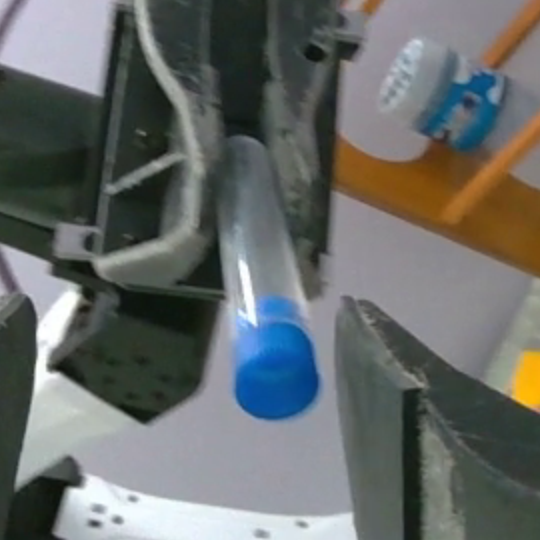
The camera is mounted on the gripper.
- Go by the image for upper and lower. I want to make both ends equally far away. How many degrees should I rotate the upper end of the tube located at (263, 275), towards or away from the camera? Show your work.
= Ends: upper (241, 135); lower (286, 418)
Axis, lower to upper (right, down, forward): (-0.09, -0.49, 0.87)
Result: turn it 63° towards the camera
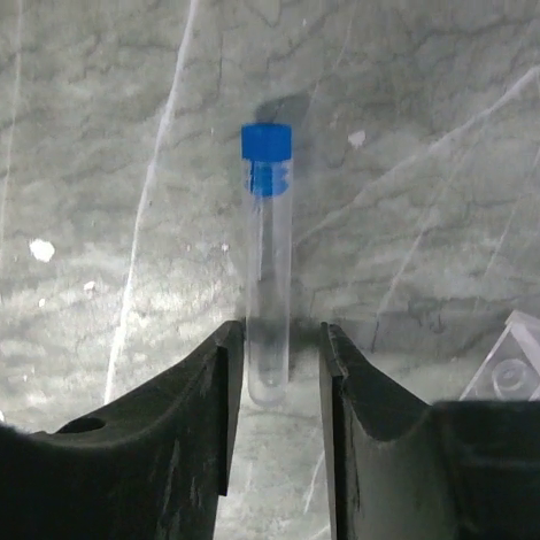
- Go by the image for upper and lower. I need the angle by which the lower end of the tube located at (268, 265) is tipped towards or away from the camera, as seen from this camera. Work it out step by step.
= Ends: lower (266, 406); upper (269, 124)
Axis, upper to lower (right, down, forward): (-0.01, 0.90, 0.43)
Result: 27° away
